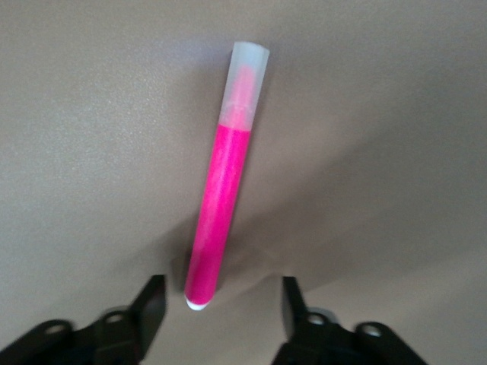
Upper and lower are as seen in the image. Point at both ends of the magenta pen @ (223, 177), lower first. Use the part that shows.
(195, 310) and (253, 43)
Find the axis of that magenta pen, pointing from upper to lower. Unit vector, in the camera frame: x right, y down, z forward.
(-0.22, 0.95, 0.22)
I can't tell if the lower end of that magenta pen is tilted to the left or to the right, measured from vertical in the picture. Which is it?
To the left.
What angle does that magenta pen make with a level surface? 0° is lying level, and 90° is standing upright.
2°.
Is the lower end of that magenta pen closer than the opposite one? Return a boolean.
False
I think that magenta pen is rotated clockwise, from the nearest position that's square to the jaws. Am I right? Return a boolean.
True
